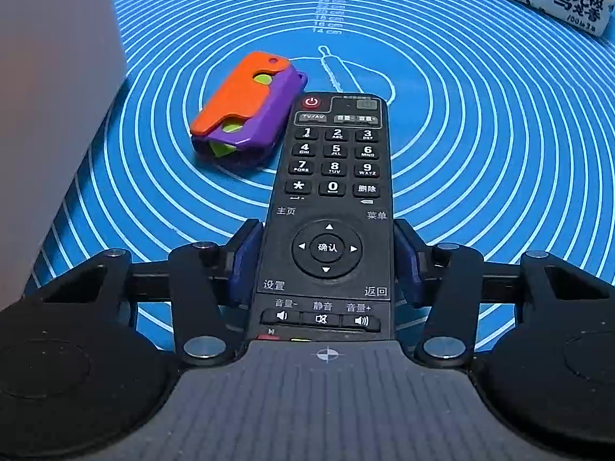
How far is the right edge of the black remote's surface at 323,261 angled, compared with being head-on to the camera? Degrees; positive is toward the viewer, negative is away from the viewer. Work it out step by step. Normal (right, down, forward): x=-0.05, y=-0.64, z=-0.77
Result: 1
